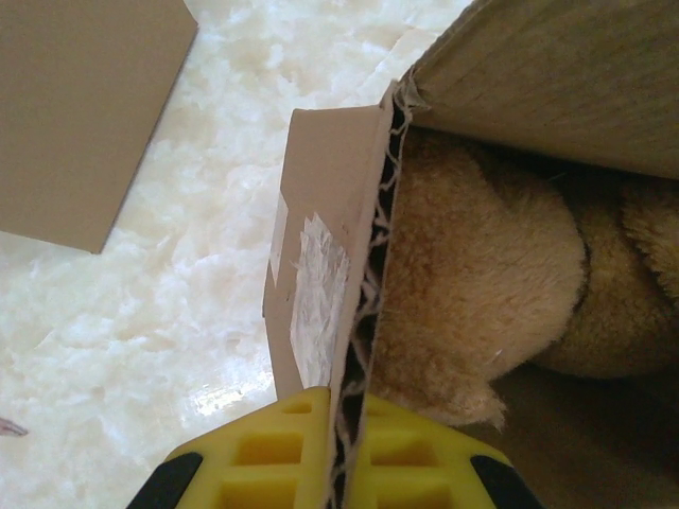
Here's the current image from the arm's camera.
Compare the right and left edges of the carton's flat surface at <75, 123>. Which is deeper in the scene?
right
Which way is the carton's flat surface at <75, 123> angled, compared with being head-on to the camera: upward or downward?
down
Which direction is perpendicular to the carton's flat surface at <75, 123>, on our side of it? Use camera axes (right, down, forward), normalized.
x=0.94, y=0.34, z=-0.09
